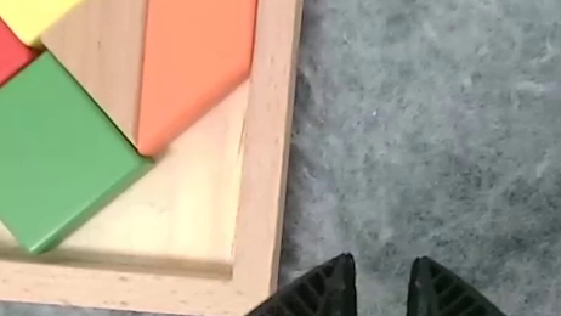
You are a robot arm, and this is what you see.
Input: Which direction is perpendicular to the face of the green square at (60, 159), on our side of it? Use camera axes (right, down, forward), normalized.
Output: x=-0.15, y=-0.01, z=-0.99
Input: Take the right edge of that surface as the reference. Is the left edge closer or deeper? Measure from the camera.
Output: deeper
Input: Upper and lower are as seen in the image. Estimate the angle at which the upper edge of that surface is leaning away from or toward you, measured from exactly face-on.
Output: 0 deg
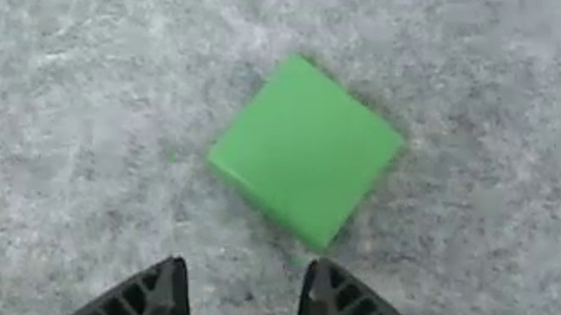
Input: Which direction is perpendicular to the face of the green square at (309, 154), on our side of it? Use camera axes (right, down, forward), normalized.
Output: x=0.08, y=-0.21, z=-0.97
